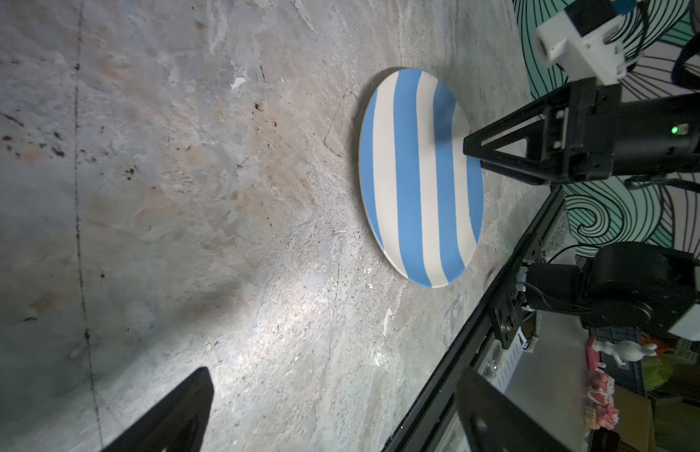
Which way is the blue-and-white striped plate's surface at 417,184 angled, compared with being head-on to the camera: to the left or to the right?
to the right
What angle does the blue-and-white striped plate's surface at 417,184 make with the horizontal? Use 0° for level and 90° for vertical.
0°
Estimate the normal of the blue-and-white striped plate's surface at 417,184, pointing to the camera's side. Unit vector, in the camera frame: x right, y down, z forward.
(0.62, -0.06, -0.78)
